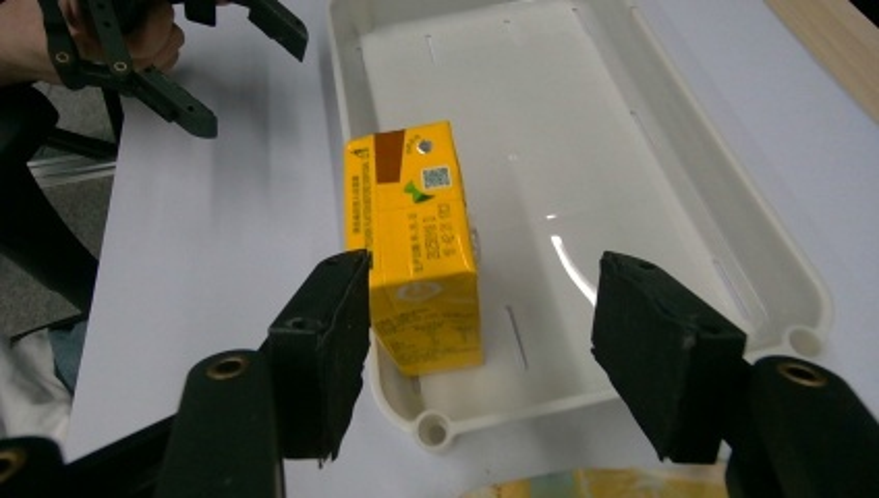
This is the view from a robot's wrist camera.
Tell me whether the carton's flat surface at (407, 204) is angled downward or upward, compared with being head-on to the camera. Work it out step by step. Normal (right, down, forward): (-0.10, -0.48, -0.87)
Result: Upward
